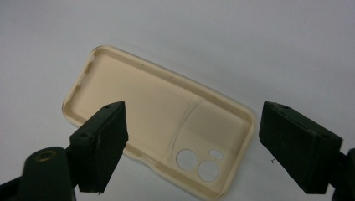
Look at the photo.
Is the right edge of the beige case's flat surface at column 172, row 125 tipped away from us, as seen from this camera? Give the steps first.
Normal (right, down, forward): x=-0.12, y=-0.17, z=-0.98
Result: No
